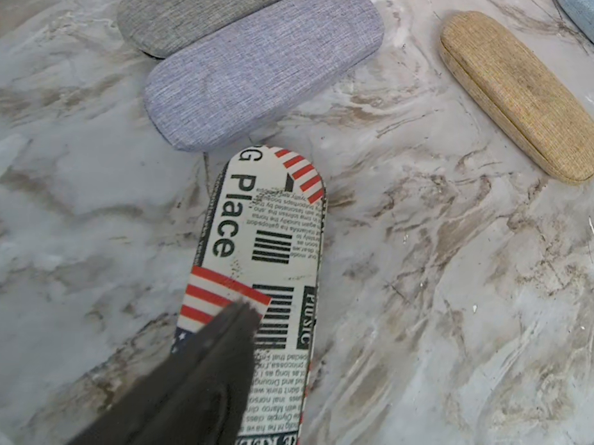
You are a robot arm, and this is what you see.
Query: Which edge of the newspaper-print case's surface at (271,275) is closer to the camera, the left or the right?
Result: Left.
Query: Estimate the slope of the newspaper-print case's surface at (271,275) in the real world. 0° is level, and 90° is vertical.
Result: 16°.
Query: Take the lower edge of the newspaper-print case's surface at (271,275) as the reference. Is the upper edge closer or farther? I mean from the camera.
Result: Farther.
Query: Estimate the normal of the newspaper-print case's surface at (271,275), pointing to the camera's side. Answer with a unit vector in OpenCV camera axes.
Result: x=0.27, y=-0.26, z=-0.93
